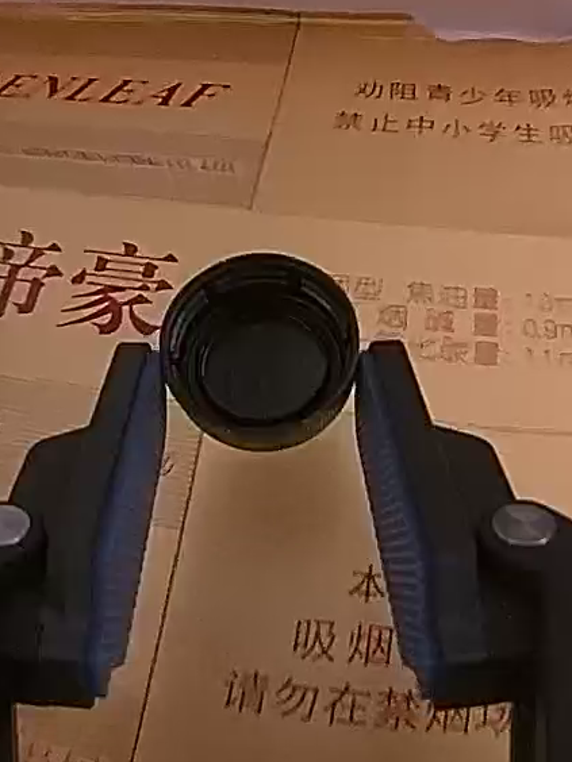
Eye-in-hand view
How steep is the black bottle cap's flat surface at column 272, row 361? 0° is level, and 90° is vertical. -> 14 degrees
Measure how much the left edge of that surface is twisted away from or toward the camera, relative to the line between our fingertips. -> 8 degrees away
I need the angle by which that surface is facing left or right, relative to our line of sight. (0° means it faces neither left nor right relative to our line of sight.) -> 7 degrees left
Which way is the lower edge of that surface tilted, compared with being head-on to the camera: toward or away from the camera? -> toward
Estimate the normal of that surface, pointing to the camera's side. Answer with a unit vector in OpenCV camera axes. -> [-0.11, -0.26, -0.96]
